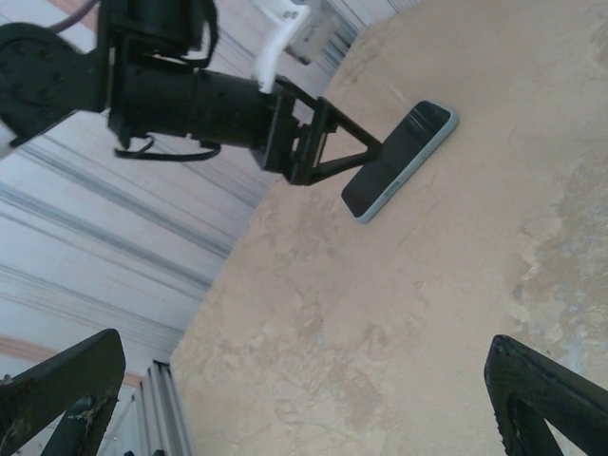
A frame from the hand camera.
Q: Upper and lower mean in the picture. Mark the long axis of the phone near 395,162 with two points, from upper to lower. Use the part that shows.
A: 446,105 and 349,213
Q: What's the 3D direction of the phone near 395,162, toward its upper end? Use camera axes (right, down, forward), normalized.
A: x=0.62, y=-0.72, z=-0.31
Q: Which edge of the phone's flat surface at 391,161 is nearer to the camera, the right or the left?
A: right
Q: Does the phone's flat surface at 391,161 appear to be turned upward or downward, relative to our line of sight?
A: up
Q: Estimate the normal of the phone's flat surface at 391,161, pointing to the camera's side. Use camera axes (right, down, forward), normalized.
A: x=-0.75, y=-0.44, z=-0.49
